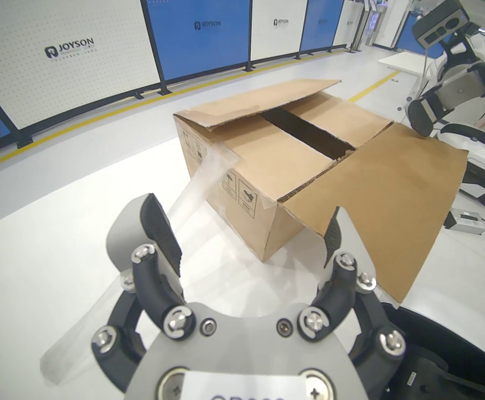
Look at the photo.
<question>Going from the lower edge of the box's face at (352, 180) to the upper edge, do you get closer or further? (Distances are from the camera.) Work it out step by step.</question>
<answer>Normal (right, down, forward): [-0.03, -0.66, -0.75]
Result: further</answer>
